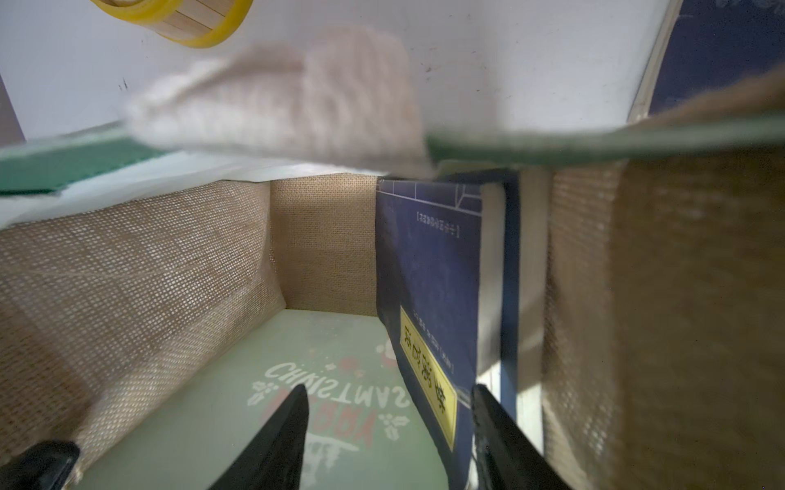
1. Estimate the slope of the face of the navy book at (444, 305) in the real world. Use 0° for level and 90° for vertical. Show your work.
Normal (right, down, forward): (-0.97, 0.08, -0.24)
Up: (-0.27, 0.25, -0.93)
Result: 60 degrees.
